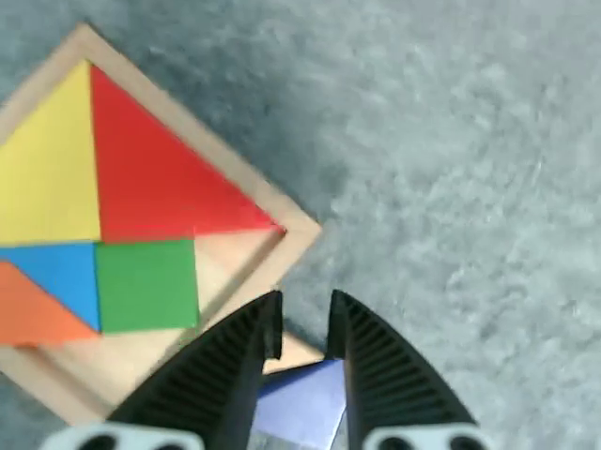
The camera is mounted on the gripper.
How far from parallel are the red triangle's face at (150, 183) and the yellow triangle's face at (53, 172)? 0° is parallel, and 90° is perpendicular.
1 deg
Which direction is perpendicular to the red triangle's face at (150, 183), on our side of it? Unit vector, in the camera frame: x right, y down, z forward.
(0.08, -0.02, -1.00)
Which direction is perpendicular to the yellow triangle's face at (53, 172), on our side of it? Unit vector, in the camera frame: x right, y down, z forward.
(0.07, -0.01, -1.00)
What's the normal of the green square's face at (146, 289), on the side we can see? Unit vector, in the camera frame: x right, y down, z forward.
(0.07, 0.00, -1.00)
